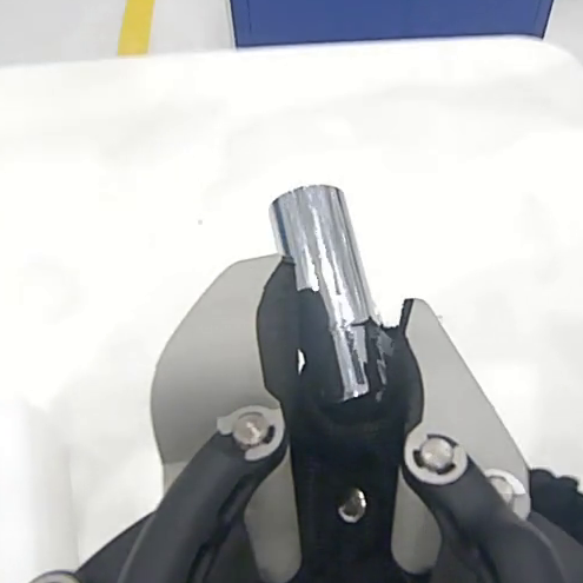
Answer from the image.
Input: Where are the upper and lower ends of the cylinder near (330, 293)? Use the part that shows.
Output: (303, 186) and (356, 399)
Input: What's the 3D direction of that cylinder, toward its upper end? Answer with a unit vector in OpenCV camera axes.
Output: (-0.16, -0.80, 0.58)
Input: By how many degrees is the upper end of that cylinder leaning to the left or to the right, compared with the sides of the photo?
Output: 14 degrees left
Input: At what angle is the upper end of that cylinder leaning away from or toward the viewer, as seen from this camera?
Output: 36 degrees away
